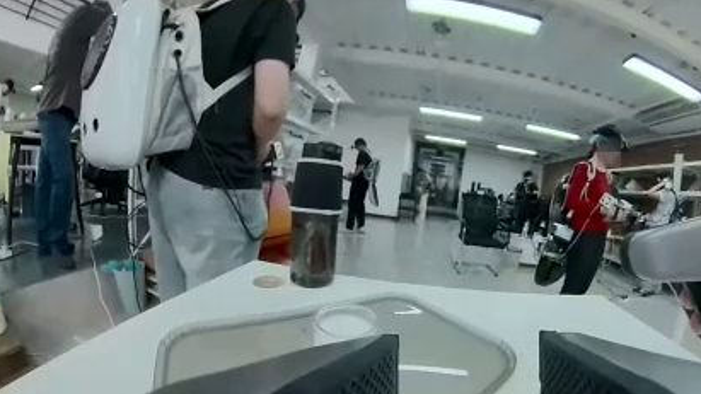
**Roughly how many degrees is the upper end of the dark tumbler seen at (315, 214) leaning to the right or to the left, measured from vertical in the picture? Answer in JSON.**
{"direction": "right", "degrees": 6}

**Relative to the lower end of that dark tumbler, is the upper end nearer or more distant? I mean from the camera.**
nearer

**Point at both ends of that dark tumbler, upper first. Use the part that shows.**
(325, 142) and (310, 287)

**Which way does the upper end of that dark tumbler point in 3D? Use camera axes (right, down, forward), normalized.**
x=0.13, y=-0.99, z=-0.08

